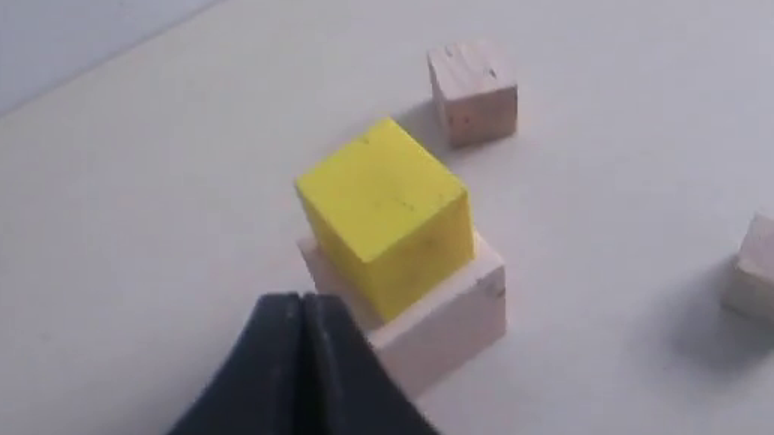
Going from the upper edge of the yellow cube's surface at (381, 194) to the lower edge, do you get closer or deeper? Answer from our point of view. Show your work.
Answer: Normal (right, down, forward): x=-0.12, y=-0.54, z=-0.84
Result: Closer
